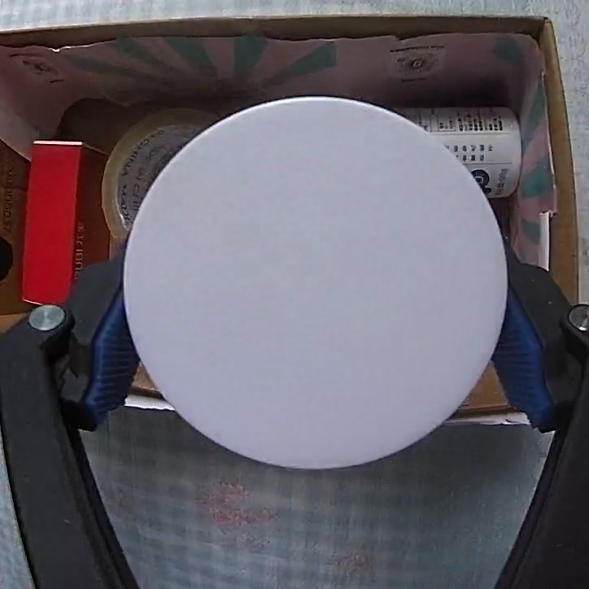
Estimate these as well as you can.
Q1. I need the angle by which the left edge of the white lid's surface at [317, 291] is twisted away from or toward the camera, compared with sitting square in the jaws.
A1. 0°.

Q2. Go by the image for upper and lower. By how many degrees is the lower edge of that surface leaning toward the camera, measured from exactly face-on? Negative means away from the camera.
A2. -1

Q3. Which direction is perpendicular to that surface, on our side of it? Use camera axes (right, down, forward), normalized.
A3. (-0.03, 0.03, -1.00)

